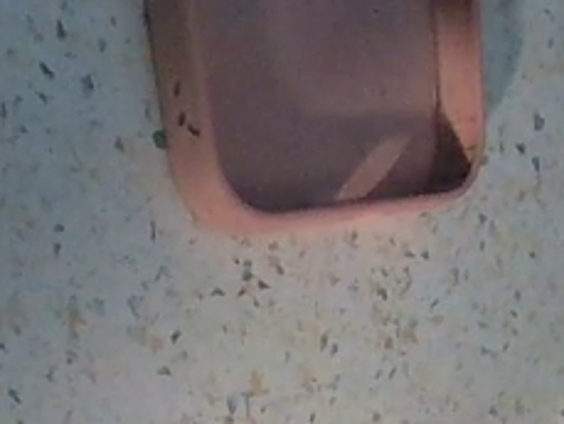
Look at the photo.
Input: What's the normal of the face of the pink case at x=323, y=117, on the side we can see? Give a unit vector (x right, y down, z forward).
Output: (0.71, -0.17, -0.68)
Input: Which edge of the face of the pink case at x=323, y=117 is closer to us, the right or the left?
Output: the left edge
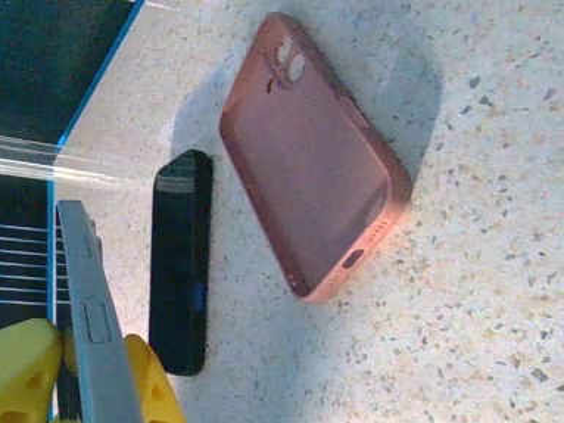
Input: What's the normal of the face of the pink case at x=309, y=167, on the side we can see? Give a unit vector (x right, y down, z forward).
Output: (-0.81, -0.15, -0.57)
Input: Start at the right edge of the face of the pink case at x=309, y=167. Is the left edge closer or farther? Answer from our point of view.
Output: farther
